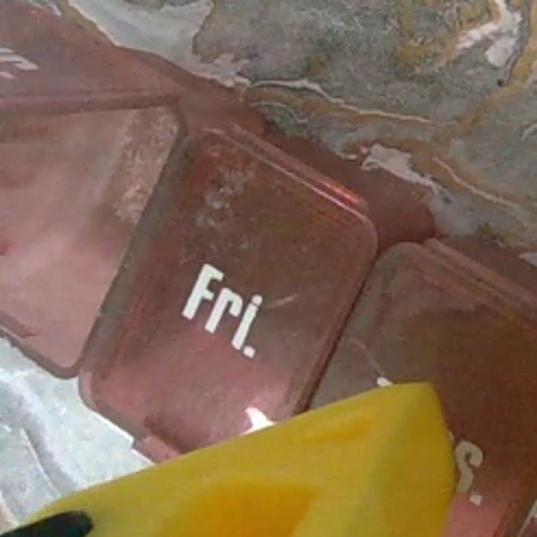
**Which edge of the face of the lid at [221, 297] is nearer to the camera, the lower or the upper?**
The upper edge

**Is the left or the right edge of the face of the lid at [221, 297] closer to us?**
The right edge

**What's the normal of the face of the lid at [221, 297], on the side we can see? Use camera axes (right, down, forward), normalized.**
x=-0.51, y=0.12, z=-0.85

